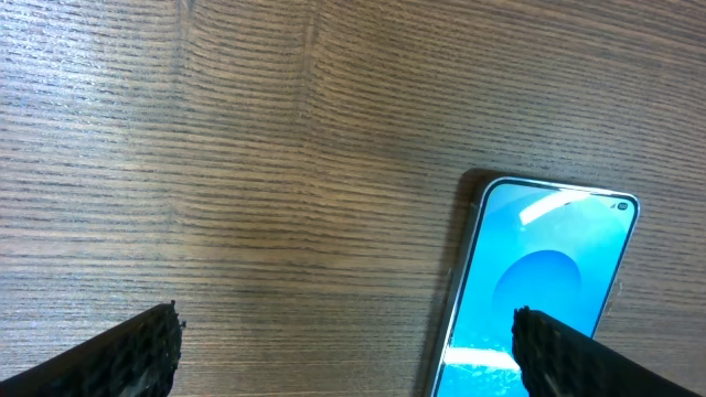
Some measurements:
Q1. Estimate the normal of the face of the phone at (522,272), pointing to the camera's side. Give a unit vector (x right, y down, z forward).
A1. [0.15, 0.27, -0.95]

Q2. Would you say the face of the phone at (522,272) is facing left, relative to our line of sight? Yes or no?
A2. No.

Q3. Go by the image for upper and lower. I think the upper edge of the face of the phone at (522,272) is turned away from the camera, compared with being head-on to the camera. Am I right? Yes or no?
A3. No.

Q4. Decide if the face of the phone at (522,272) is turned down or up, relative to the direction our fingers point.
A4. Up.

